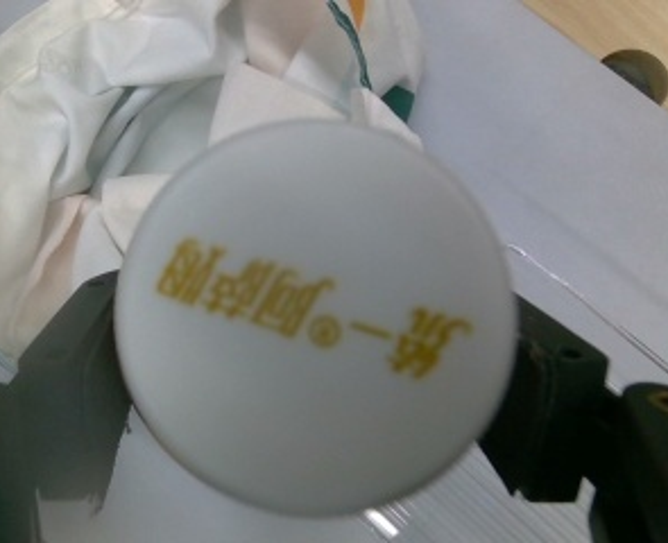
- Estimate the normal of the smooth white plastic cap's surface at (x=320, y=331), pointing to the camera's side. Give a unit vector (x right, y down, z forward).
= [0.15, -0.11, -0.98]
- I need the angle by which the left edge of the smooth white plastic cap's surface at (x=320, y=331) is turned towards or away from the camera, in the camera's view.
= Towards the camera by 7°
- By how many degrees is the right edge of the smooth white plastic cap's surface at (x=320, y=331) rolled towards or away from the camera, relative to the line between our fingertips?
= Towards the camera by 2°
